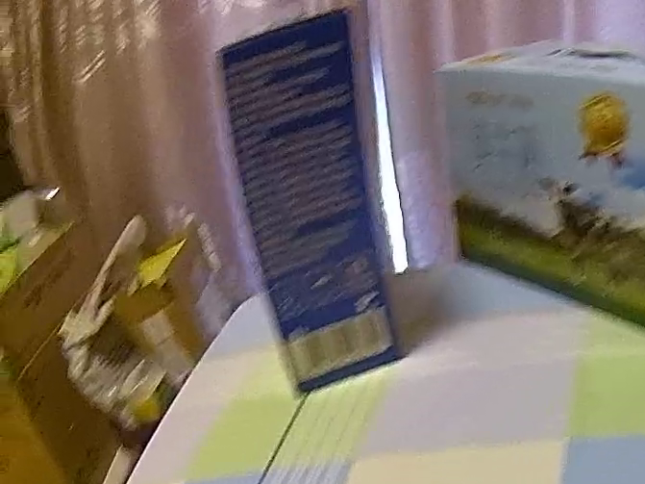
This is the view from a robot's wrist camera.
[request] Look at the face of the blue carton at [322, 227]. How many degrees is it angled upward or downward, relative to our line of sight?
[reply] down by 18°
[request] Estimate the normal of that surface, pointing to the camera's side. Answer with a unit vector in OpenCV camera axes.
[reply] x=0.07, y=0.33, z=-0.94
